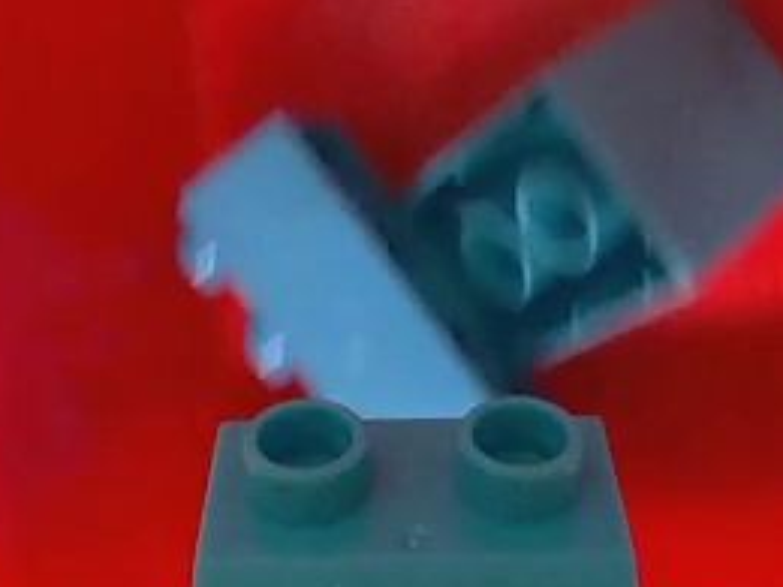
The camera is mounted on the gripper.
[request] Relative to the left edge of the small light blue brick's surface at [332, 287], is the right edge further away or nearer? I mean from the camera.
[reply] Nearer.
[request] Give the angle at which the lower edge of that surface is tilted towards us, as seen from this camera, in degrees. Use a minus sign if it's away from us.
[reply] -9
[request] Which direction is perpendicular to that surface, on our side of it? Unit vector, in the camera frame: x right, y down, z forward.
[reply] [-0.21, 0.16, -0.96]
